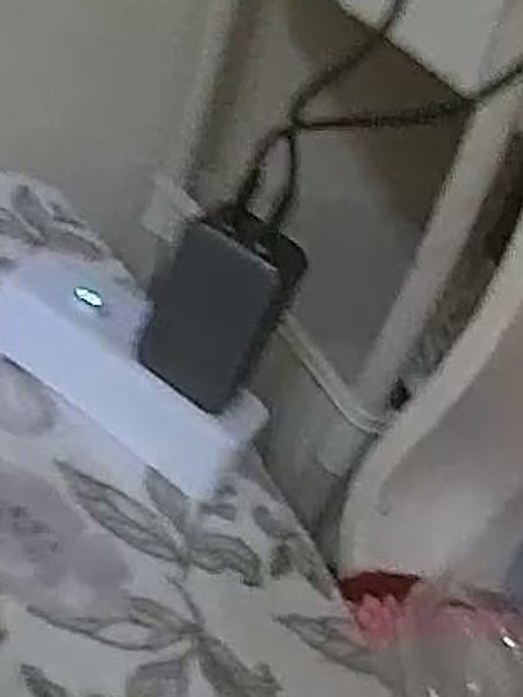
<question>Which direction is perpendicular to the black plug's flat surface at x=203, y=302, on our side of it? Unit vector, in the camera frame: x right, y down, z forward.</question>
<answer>x=-0.25, y=0.34, z=-0.91</answer>
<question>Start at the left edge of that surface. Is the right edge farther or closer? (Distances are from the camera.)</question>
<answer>Closer</answer>
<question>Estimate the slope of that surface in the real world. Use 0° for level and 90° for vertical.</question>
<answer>88 degrees</answer>
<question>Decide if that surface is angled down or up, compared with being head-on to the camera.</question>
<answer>Down</answer>
